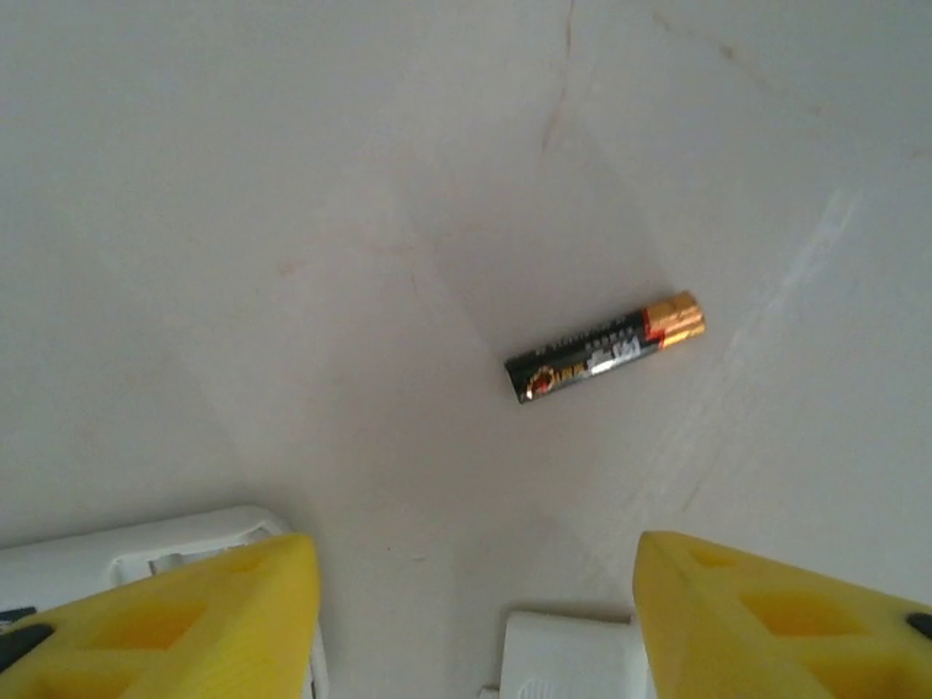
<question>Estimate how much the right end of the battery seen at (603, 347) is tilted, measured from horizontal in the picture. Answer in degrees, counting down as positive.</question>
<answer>-21</answer>
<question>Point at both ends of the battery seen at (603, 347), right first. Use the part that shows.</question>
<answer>(701, 309) and (511, 383)</answer>
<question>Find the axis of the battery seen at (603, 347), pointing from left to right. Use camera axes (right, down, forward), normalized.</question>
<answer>x=0.93, y=-0.36, z=-0.03</answer>
